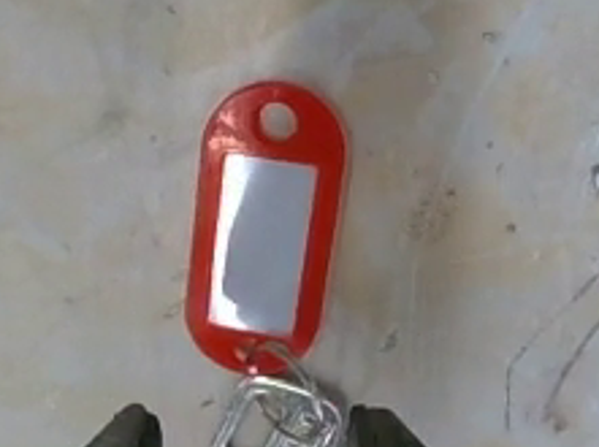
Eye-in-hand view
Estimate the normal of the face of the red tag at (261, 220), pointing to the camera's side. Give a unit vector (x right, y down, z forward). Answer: [-0.14, 0.32, -0.94]
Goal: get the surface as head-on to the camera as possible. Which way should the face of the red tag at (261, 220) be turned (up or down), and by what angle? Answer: turn it up by 19°
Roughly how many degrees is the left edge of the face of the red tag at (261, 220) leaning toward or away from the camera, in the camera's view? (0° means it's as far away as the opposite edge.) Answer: away from the camera by 10°
